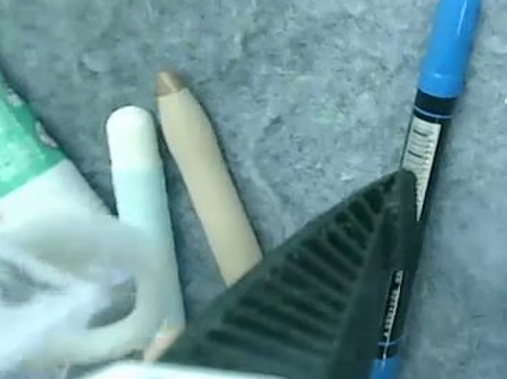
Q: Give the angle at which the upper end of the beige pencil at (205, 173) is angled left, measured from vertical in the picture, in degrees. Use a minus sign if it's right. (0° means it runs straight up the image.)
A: 22
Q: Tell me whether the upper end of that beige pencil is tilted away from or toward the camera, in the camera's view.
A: toward
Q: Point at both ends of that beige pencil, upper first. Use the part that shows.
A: (164, 71) and (246, 276)
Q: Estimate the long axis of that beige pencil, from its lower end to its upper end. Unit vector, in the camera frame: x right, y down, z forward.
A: [-0.35, -0.89, -0.30]
